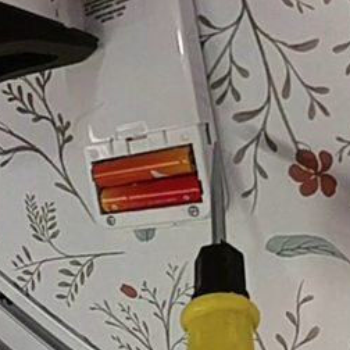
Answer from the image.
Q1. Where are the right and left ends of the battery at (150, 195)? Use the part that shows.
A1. (201, 187) and (99, 203)

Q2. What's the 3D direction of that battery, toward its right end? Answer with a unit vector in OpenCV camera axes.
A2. x=0.92, y=-0.17, z=-0.37

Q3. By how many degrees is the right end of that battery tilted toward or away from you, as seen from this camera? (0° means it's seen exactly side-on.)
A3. Toward me by 25 degrees.

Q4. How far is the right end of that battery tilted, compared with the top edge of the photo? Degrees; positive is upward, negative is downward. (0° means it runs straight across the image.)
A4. 9

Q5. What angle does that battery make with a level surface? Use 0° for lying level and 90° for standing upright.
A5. 4 degrees.

